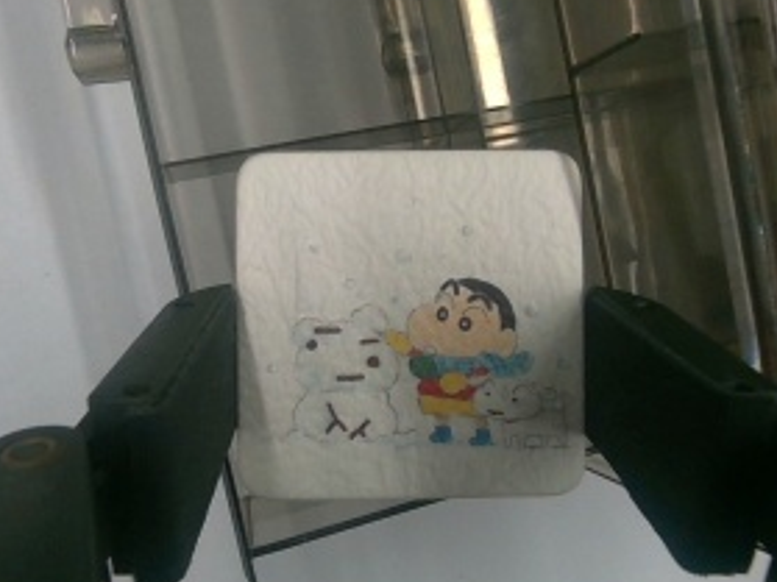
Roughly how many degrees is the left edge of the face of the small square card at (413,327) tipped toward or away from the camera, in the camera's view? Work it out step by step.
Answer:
Normal (right, down, forward): (0.01, 0.01, -1.00)
Result: 3 deg toward
